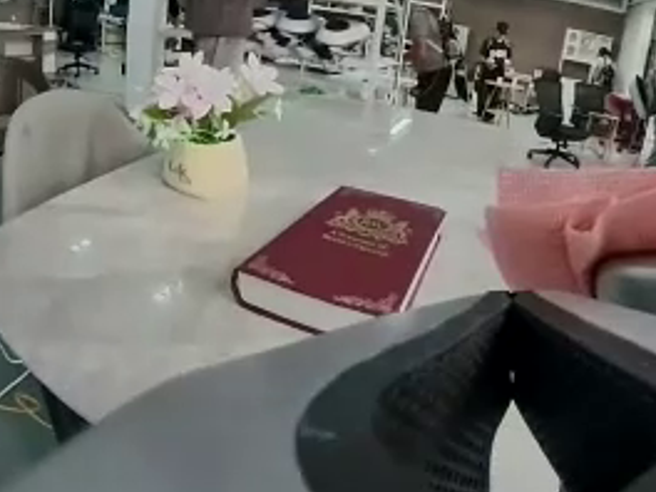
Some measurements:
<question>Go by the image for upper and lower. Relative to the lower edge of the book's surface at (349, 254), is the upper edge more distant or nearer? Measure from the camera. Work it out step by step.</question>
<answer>Normal (right, down, forward): x=0.02, y=-0.83, z=-0.56
Result: more distant</answer>
